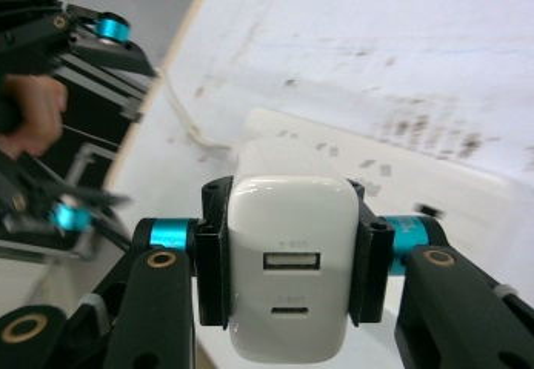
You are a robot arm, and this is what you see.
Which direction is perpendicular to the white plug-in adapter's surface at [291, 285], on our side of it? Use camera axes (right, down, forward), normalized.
(0.04, 0.27, -0.96)

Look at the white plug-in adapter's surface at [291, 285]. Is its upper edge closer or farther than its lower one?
Closer.

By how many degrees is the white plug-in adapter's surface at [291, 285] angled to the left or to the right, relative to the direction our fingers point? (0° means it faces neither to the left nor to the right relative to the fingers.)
2° left.

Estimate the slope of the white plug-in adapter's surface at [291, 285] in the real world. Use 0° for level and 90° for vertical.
56°.

